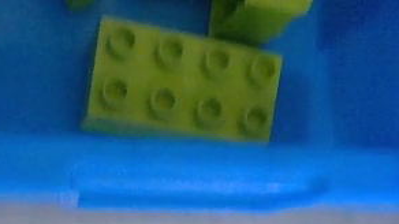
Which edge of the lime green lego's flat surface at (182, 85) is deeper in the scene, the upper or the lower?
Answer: the upper edge
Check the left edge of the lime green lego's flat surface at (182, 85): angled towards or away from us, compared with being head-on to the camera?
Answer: towards us
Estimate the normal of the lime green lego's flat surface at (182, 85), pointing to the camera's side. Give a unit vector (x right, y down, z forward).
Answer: [0.34, -0.26, -0.90]
